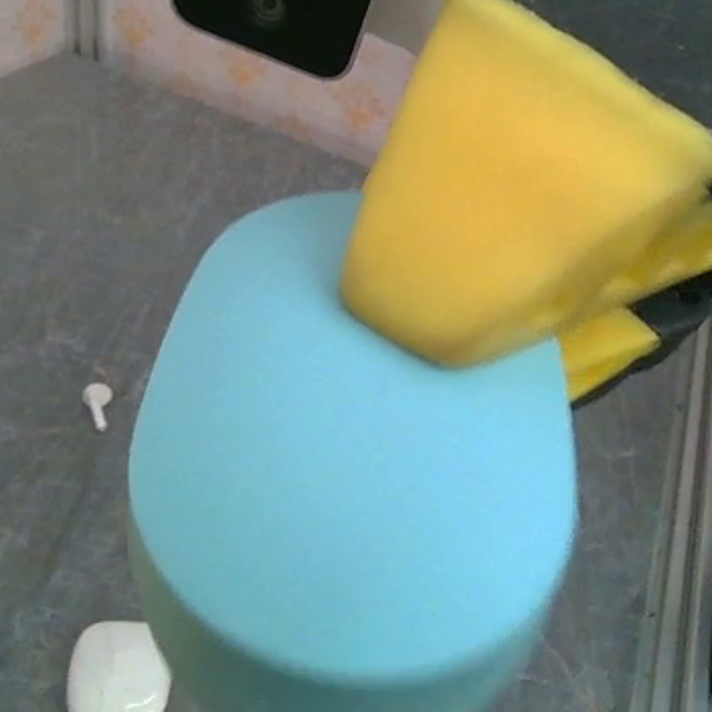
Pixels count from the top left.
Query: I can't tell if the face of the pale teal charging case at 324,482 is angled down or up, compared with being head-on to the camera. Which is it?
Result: up
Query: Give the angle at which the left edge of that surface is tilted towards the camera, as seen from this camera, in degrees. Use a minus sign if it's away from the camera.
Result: 6
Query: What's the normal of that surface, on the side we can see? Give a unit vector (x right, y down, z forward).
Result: (0.12, -0.61, -0.78)
